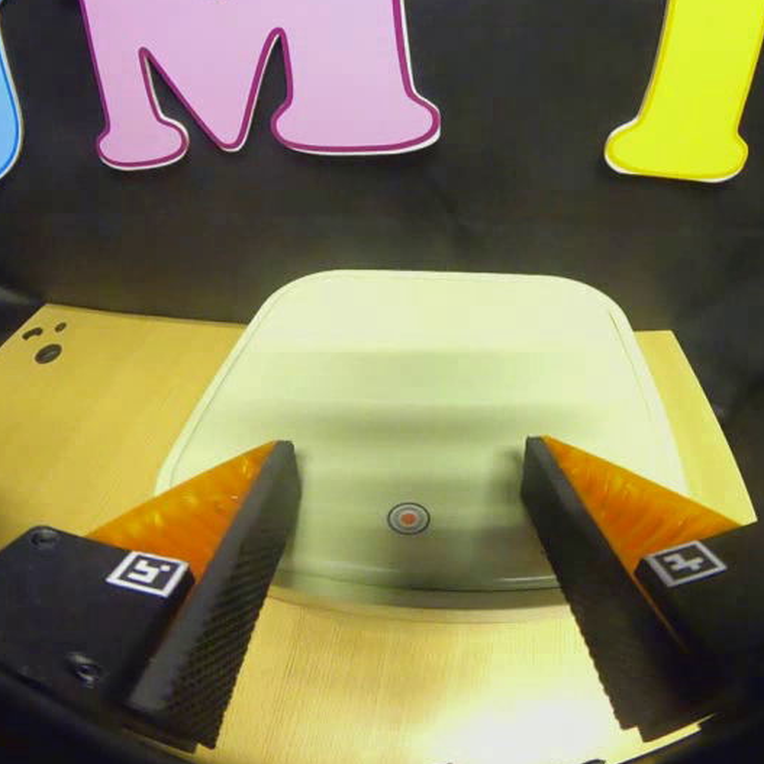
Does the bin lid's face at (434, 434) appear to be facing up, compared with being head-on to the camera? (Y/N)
Y
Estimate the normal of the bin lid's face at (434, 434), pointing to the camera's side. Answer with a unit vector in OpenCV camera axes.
[-0.07, -0.63, -0.77]
